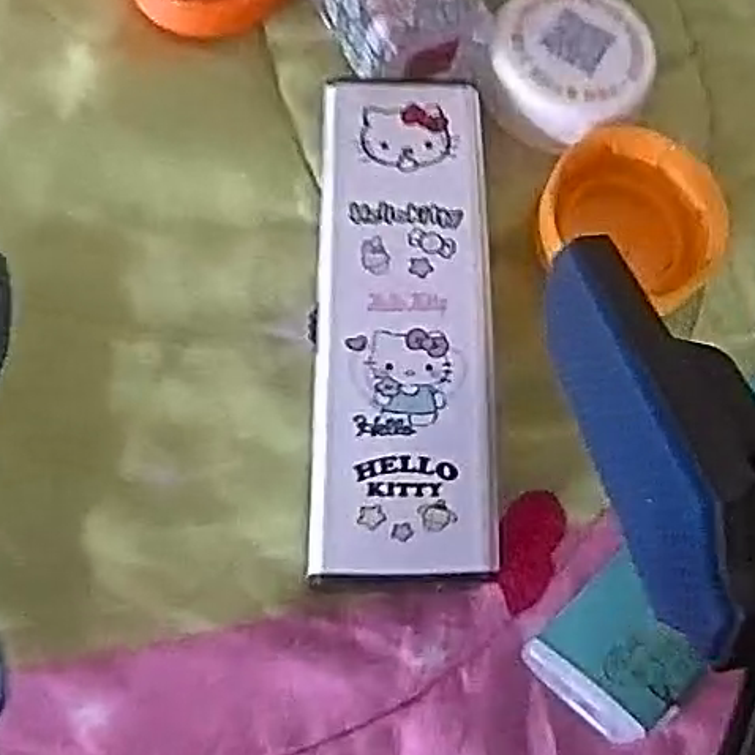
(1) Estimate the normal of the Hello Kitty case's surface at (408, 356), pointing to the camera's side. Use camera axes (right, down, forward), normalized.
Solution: [0.11, -0.26, -0.96]
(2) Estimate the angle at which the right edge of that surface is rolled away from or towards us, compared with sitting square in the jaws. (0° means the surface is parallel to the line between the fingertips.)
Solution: 0 degrees.
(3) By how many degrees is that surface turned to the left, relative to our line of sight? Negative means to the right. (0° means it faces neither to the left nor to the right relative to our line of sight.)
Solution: -8
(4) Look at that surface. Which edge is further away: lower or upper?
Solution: Upper.
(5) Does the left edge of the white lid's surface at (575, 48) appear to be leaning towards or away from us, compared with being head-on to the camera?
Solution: Towards.
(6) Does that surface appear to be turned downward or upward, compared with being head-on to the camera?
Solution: Up.
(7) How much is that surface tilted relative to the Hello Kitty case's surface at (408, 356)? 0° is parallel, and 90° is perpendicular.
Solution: 3 degrees.
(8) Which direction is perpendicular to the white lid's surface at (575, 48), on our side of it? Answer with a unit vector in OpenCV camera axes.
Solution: [0.11, -0.32, -0.94]
